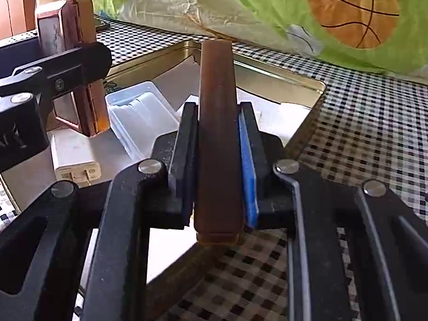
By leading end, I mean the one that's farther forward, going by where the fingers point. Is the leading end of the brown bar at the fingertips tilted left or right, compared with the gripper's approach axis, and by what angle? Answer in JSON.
{"direction": "none", "degrees": 0}
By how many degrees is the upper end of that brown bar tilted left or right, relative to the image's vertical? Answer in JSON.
{"direction": "left", "degrees": 1}
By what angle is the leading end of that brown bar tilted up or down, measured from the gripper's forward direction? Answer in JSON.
{"direction": "up", "degrees": 24}
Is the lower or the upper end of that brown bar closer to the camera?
Lower.
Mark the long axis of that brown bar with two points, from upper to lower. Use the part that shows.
(217, 39) and (220, 244)
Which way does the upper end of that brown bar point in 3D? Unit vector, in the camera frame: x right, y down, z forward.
[0.00, -0.90, 0.44]
